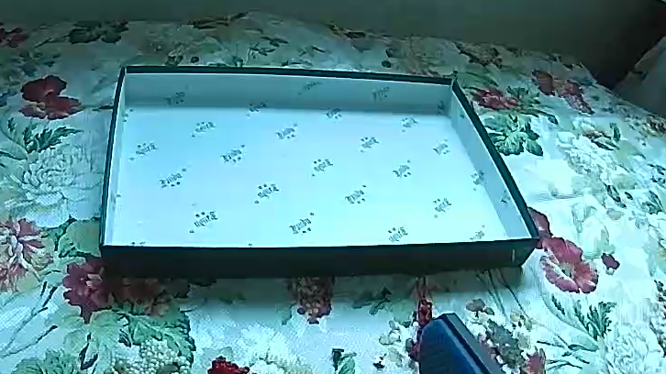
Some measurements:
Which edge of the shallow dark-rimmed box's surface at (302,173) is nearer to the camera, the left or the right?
Left.
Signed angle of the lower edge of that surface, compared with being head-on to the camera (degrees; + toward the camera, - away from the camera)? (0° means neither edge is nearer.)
47
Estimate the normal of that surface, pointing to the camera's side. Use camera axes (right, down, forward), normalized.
(0.21, -0.70, -0.68)
